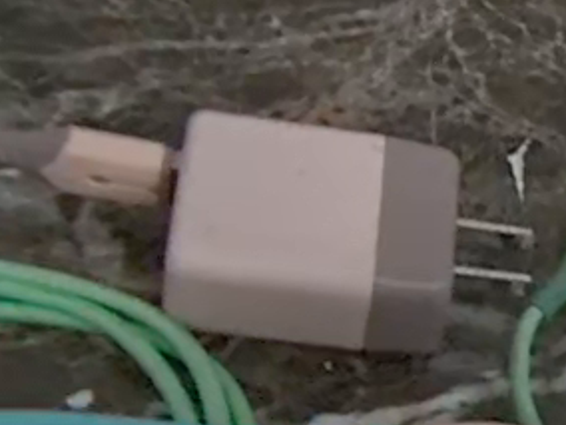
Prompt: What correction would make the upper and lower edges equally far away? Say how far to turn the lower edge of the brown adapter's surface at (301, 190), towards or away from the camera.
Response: turn it 36° away from the camera

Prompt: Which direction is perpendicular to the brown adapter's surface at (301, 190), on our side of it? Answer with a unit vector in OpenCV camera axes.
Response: [0.06, -0.58, -0.81]

